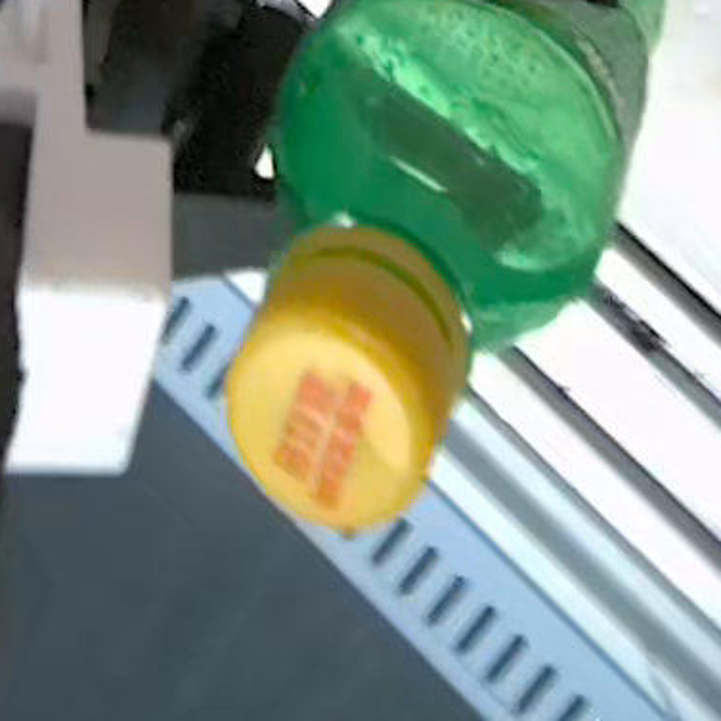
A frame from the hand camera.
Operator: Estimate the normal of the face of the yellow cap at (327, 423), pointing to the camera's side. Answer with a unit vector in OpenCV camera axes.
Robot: [-0.31, 0.55, -0.78]
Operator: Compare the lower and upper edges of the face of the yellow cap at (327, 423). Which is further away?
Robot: the lower edge
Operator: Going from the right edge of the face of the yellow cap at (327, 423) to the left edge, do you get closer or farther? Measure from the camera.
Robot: farther
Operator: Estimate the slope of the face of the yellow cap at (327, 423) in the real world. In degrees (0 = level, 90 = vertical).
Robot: 7 deg
